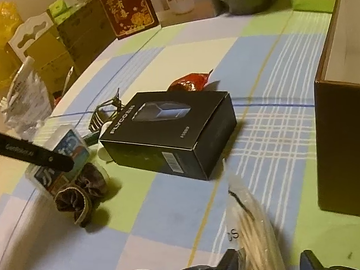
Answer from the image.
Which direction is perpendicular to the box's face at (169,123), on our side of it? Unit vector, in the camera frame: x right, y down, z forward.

x=-0.39, y=-0.68, z=-0.62

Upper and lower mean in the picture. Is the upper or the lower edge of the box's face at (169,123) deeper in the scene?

The upper edge

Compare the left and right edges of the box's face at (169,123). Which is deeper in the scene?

The left edge

